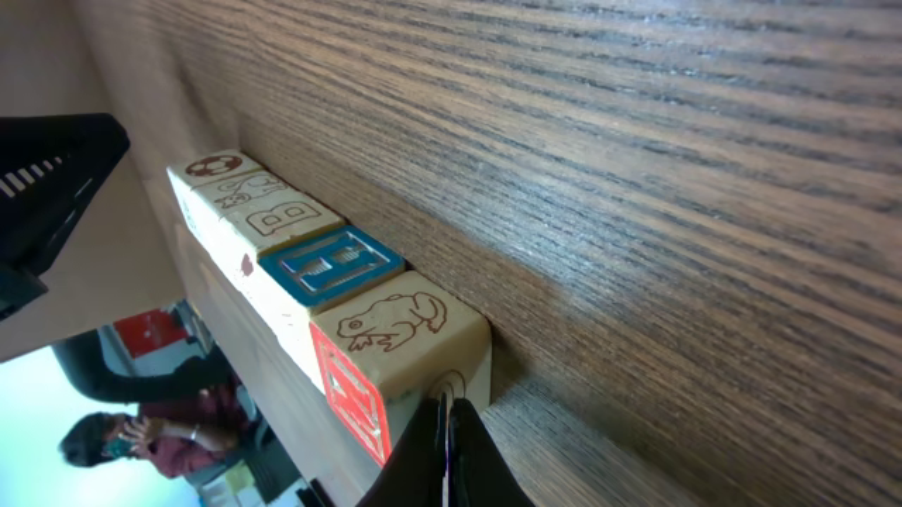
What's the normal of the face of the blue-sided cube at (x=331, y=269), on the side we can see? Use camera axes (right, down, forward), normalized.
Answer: (-0.04, -0.84, -0.54)
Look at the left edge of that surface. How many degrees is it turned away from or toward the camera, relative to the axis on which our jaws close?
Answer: Away from the camera by 3°.
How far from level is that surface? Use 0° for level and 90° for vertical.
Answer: 89°.
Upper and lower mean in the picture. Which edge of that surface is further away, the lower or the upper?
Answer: The upper edge.
